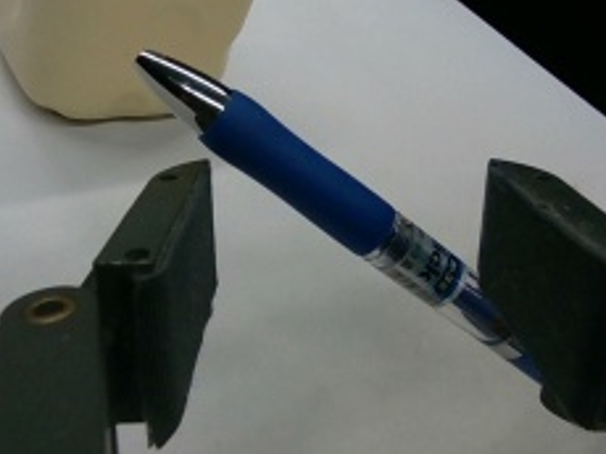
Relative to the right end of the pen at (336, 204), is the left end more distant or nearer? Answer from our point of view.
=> nearer
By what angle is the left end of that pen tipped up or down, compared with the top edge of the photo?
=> up by 38°
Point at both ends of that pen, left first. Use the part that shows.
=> (140, 53) and (548, 366)
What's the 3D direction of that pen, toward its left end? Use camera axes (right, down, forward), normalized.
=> x=-0.75, y=-0.55, z=-0.37
